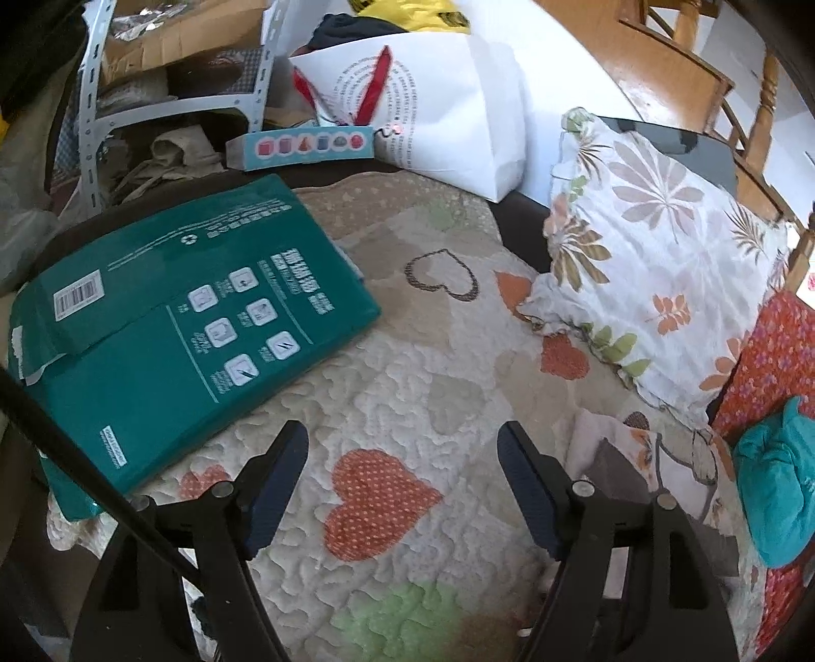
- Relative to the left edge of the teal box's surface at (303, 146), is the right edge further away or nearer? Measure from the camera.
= Further away.
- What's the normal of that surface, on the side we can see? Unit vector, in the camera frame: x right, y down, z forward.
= x=0.60, y=0.52, z=-0.62
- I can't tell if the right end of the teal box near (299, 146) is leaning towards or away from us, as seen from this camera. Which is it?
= Away.
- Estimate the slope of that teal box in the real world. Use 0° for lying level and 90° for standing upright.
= 4°.
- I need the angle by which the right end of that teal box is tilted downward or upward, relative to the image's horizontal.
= Up by 5°.
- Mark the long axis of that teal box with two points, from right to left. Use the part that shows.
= (374, 143) and (226, 157)
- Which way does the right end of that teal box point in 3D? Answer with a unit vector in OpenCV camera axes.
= x=0.80, y=-0.30, z=0.52
